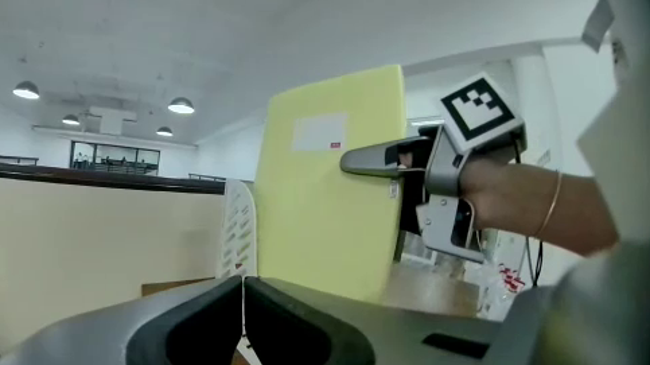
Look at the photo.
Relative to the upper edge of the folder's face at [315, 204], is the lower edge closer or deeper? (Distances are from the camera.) closer
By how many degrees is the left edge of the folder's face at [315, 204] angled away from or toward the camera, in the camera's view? 28° away from the camera
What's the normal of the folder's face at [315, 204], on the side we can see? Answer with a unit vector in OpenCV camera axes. (-0.43, -0.24, -0.87)
